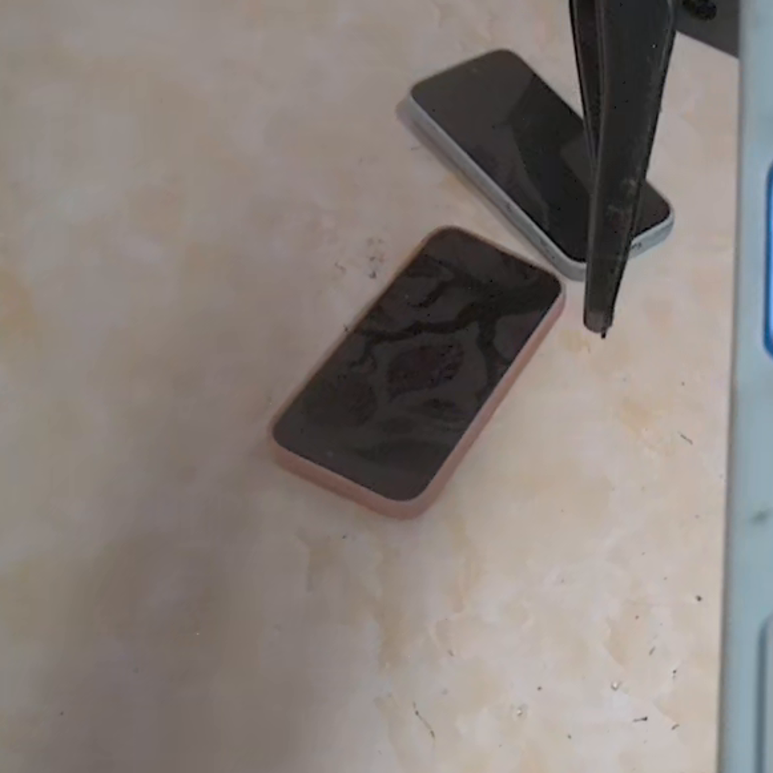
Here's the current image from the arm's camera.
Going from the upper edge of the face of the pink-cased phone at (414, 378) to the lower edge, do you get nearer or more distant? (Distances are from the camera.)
Nearer.

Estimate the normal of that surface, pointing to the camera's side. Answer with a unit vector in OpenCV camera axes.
(-0.12, -0.65, -0.75)

